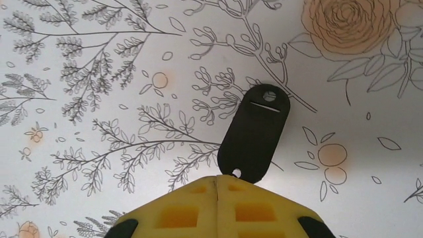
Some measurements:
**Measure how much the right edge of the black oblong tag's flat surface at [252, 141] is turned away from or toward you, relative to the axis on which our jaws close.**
12° toward me

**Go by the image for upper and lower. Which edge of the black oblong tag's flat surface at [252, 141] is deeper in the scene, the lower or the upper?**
the upper edge

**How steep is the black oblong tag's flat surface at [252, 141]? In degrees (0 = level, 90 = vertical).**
26°

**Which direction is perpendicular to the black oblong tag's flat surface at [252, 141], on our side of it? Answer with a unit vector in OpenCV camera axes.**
(-0.21, -0.26, -0.94)

